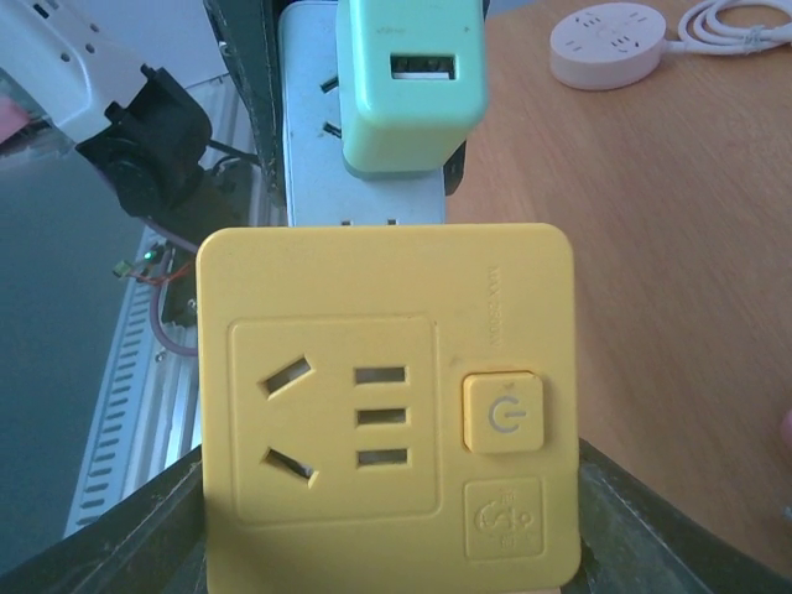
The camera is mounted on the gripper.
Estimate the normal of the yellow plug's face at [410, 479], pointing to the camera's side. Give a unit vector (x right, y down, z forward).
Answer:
[0.10, -0.03, -0.99]
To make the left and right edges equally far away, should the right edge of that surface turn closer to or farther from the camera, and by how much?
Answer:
turn it closer to the camera by 8°
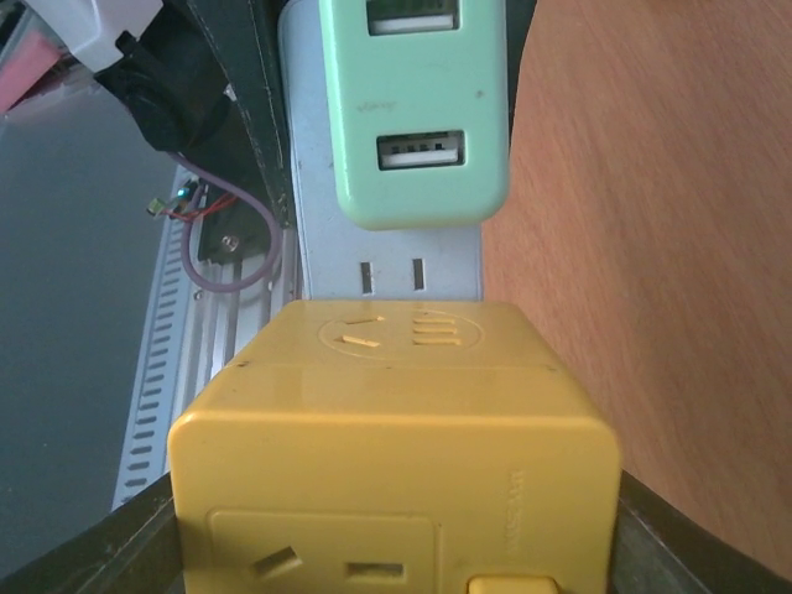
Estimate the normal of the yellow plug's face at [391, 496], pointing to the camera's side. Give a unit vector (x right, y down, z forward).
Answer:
[-0.03, 0.21, -0.98]
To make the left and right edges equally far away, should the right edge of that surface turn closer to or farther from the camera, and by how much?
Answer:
turn it farther from the camera by 3°
